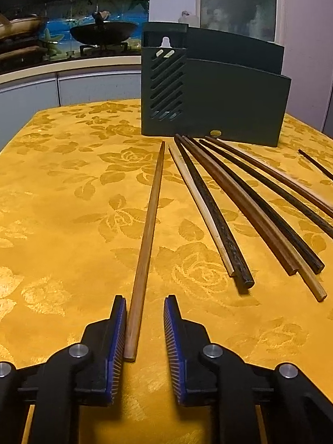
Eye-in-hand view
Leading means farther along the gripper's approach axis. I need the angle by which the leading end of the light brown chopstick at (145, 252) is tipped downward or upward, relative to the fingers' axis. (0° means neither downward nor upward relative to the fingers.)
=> 28° upward.
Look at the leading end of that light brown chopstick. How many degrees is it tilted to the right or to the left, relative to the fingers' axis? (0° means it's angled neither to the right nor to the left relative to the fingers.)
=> 9° to the right.
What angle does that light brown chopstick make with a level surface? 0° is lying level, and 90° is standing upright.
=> 0°.
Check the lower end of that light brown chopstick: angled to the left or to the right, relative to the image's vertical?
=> To the left.
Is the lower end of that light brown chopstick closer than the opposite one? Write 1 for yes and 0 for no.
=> 1
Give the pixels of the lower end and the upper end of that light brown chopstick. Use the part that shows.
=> (127, 362) and (163, 141)
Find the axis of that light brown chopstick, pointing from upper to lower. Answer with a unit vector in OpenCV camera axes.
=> [-0.05, 0.62, -0.78]
